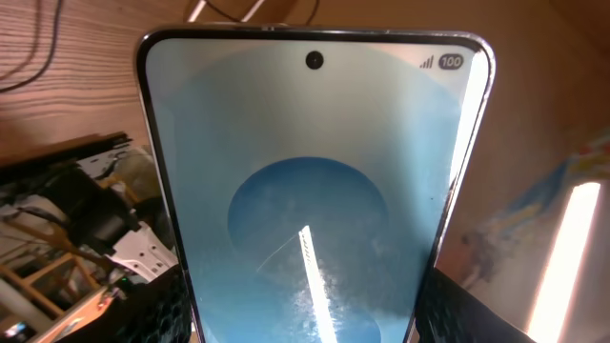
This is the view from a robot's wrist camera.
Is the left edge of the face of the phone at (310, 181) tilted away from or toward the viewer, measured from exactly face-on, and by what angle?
1 deg toward.

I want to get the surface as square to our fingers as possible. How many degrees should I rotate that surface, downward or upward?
0 deg.

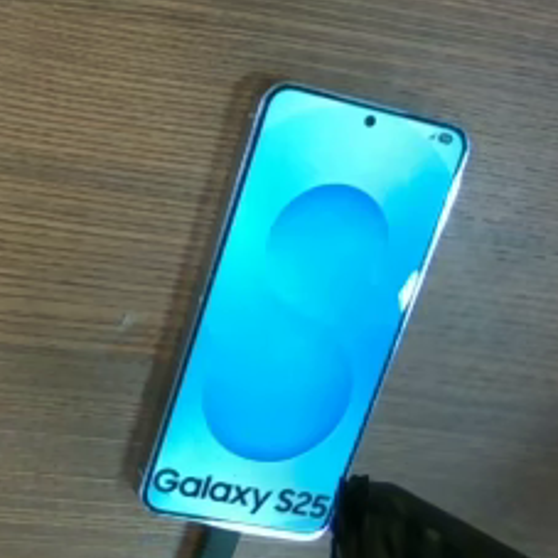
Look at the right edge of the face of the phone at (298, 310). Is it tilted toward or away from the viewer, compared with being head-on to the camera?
Away.

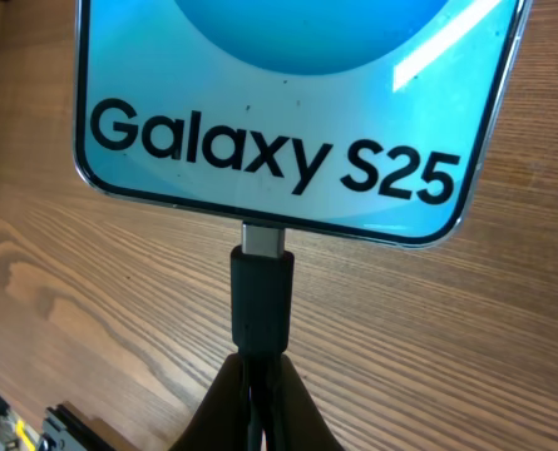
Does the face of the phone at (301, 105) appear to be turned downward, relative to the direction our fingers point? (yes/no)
No.

